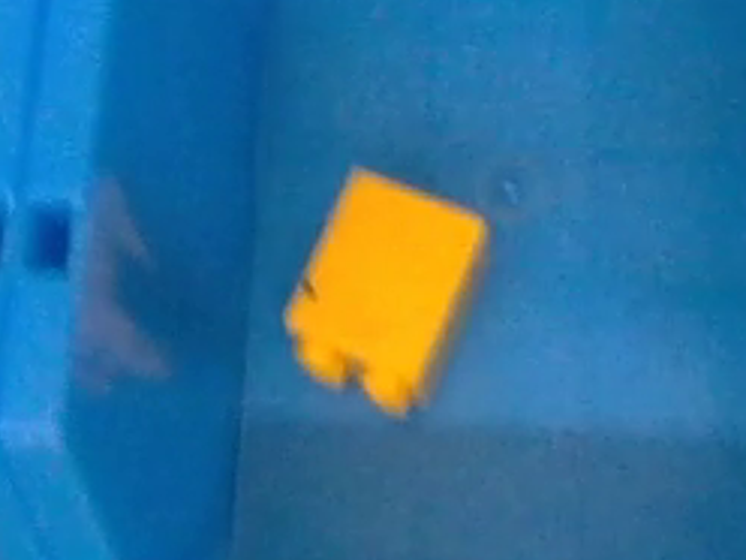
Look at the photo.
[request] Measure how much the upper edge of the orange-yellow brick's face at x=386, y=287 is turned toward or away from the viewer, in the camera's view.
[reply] Away by 12 degrees.
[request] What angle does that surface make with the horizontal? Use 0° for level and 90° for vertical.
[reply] 2 degrees.
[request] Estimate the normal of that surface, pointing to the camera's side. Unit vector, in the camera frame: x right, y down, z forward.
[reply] [-0.09, -0.22, -0.97]
